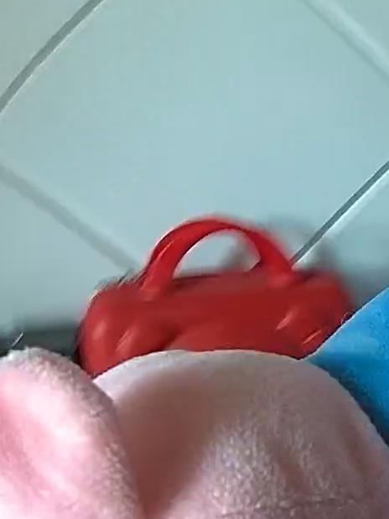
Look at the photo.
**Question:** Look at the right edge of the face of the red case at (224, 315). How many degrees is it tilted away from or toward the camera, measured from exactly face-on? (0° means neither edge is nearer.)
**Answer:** away from the camera by 6 deg

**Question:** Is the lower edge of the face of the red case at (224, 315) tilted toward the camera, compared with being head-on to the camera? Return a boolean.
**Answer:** true

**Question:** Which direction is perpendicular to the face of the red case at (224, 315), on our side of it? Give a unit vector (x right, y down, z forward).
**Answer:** x=0.04, y=-0.39, z=-0.92

